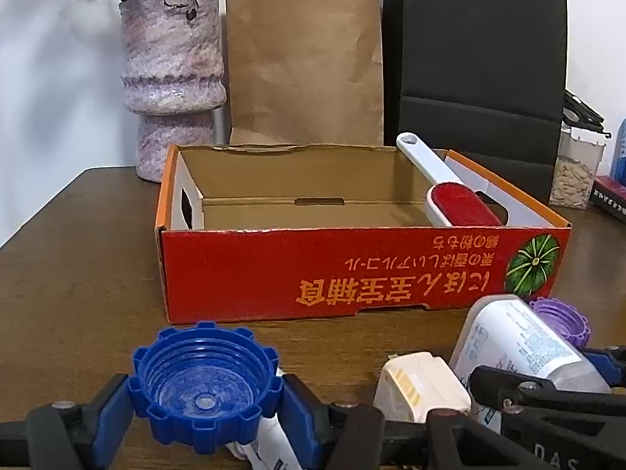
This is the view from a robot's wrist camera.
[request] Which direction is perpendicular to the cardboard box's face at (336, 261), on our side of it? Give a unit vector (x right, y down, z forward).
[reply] x=0.23, y=0.47, z=-0.85
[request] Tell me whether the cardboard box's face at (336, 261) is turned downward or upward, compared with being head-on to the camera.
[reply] down
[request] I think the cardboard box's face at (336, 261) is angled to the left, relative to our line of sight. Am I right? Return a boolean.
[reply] false
